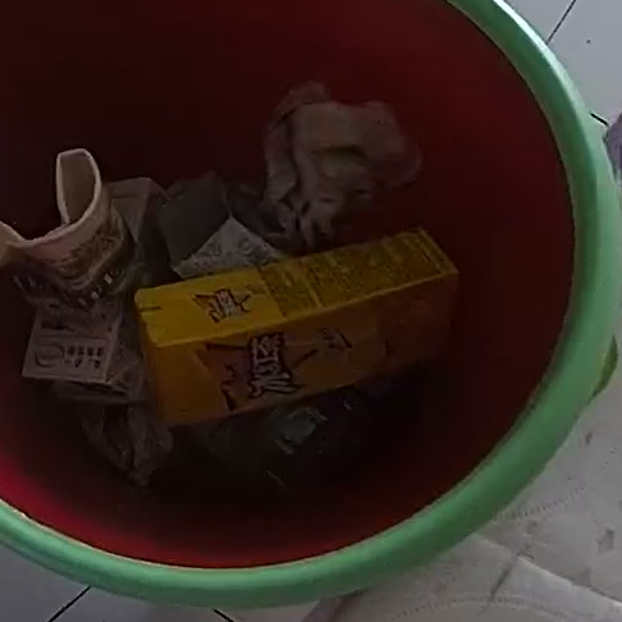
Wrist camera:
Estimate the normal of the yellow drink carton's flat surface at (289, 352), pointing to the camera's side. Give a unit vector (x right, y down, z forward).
(0.42, 0.58, -0.70)
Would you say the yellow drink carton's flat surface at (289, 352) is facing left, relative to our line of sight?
nope
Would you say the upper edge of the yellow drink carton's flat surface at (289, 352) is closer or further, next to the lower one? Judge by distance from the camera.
closer
